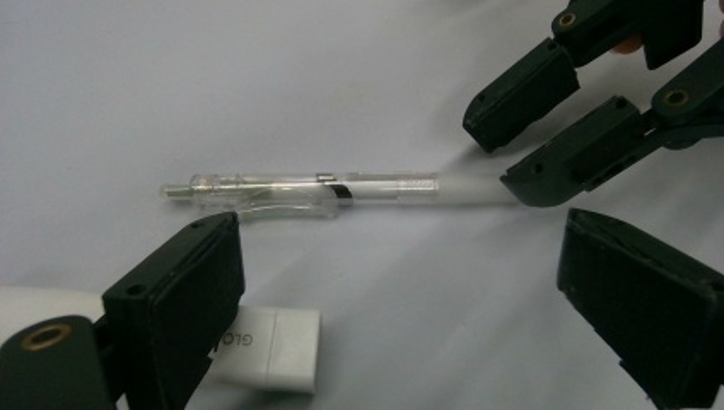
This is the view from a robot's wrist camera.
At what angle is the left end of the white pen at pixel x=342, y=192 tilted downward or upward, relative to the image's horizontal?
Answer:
2° down
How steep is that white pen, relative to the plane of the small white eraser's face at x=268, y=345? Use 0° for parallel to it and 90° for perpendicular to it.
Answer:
0°
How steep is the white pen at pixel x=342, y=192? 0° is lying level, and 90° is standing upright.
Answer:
0°
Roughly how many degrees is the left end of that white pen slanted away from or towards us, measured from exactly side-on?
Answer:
2° towards
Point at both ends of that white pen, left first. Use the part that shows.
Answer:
x=161, y=198 and x=516, y=186
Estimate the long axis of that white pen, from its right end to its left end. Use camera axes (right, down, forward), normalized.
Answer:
[-1.00, 0.04, -0.08]
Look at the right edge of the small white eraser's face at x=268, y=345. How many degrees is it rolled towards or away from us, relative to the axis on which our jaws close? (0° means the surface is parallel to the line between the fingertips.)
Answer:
3° away
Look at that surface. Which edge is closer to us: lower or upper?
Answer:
lower
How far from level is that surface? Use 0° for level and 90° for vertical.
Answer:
1°
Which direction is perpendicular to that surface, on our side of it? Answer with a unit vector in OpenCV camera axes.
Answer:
[0.06, -0.49, -0.87]
